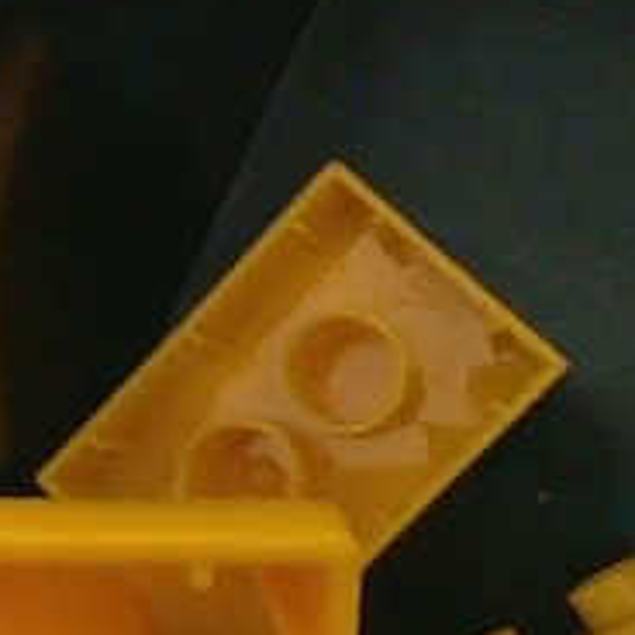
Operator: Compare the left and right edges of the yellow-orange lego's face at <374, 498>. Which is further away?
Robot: Left
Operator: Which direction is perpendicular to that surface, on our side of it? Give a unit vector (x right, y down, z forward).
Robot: x=-0.19, y=-0.11, z=-0.98
